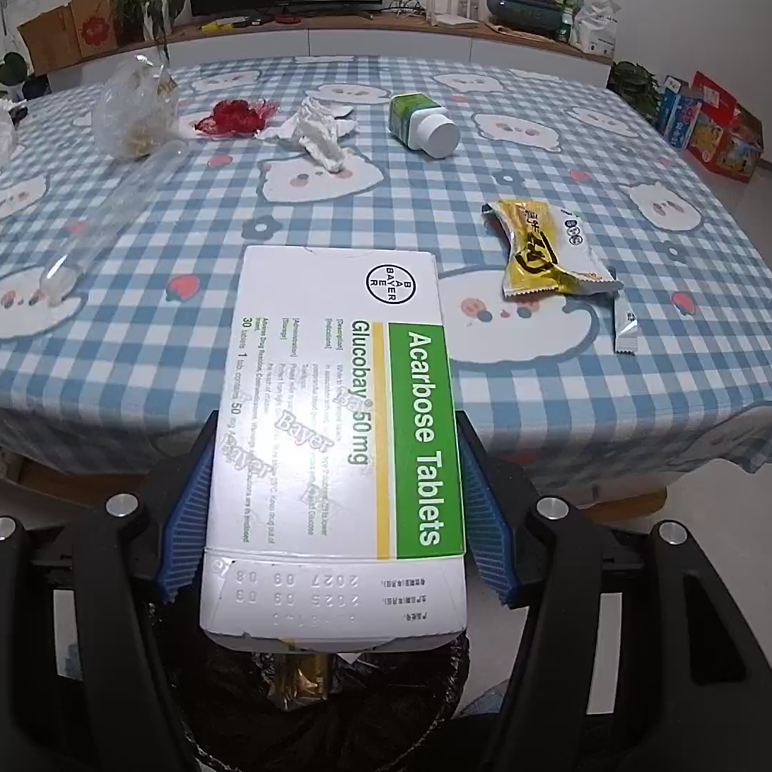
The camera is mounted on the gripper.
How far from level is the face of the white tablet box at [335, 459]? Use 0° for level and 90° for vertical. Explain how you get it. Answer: Normal (right, down, forward): [0.15, -0.44, -0.89]
Up: [0.07, -0.52, -0.85]
Result: 7°
